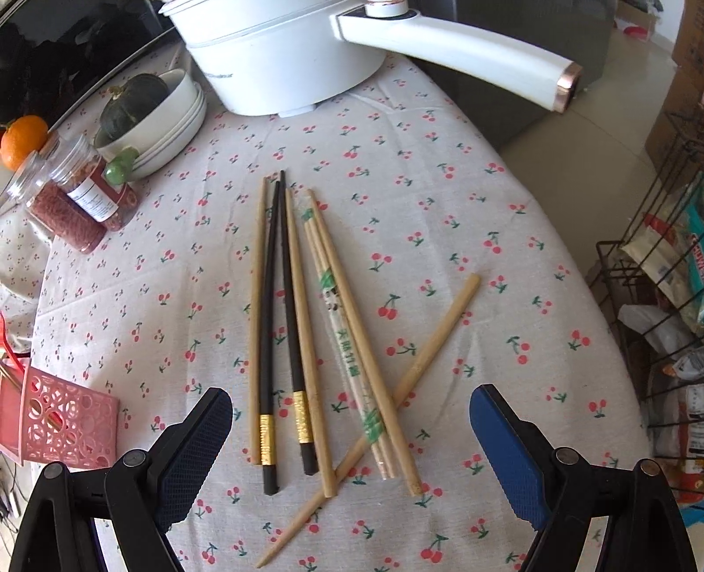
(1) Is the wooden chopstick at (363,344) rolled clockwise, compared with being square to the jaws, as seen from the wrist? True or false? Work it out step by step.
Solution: Ends: upper (309,190); lower (418,495)
Axis, lower to upper (right, down, forward): (-0.29, -0.80, 0.52)
Fingers: (0.00, -0.23, 0.97)
Result: False
